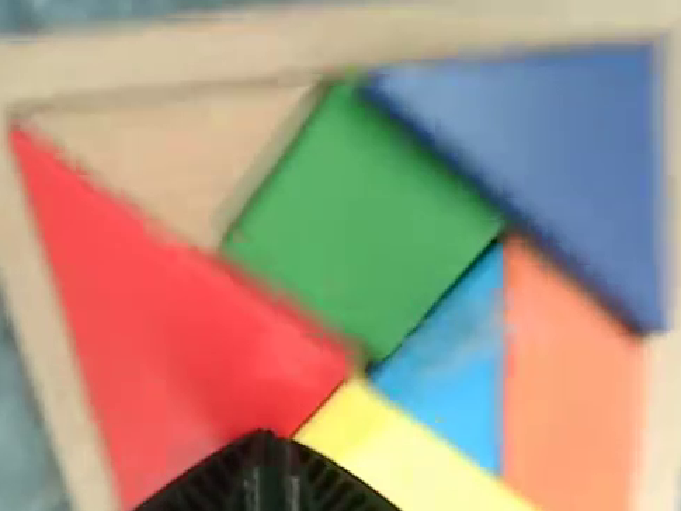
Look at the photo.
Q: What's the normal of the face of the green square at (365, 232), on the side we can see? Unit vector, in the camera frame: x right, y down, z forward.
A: [0.00, 0.24, -0.97]
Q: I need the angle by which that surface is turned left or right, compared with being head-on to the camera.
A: right by 2°
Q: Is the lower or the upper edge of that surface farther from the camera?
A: the lower edge
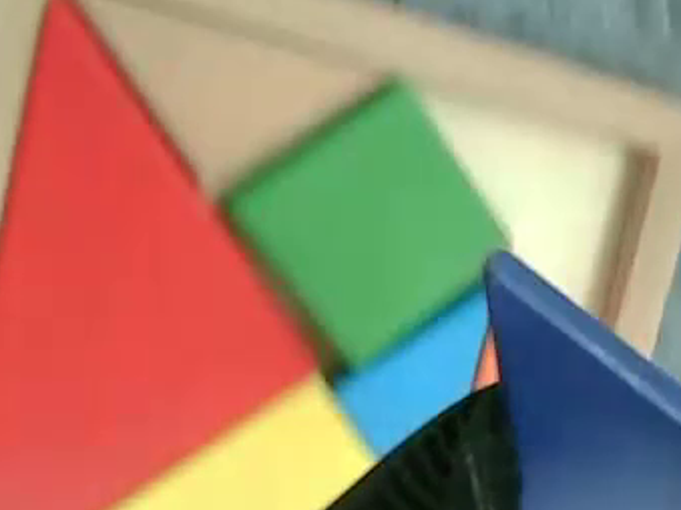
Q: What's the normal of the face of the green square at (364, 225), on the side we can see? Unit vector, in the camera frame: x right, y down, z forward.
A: [0.12, 0.14, -0.98]
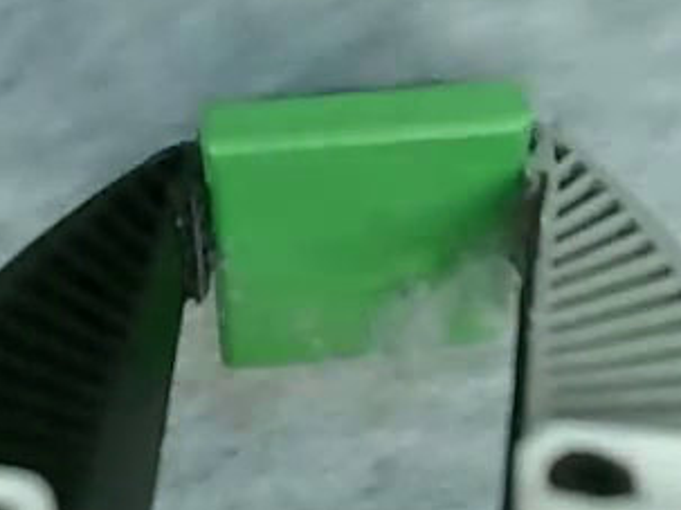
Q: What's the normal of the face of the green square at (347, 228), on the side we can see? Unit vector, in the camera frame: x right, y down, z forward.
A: [0.09, 0.73, -0.68]
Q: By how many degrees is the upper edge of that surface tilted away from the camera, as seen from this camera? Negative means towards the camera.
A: -46
